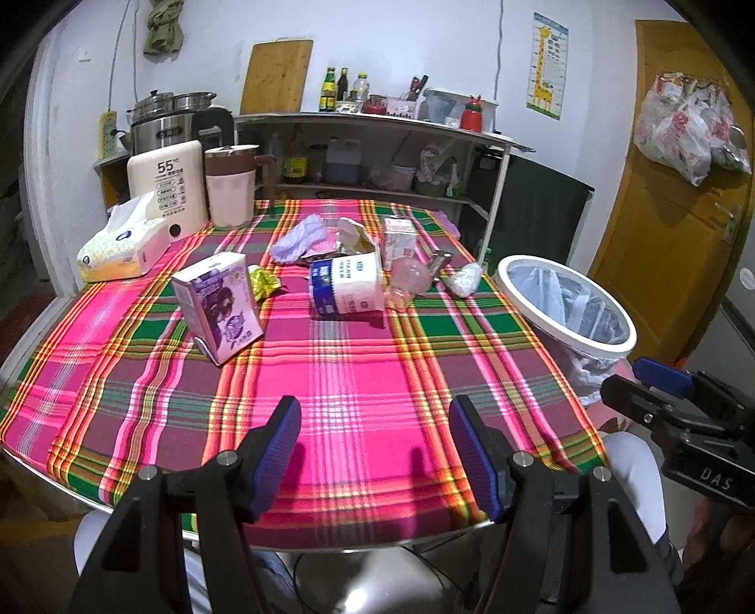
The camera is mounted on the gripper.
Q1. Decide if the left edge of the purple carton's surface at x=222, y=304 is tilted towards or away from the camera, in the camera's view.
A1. Towards

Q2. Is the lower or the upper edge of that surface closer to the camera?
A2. Upper

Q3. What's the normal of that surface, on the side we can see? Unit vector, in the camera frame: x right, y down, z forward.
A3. [0.89, 0.24, -0.39]

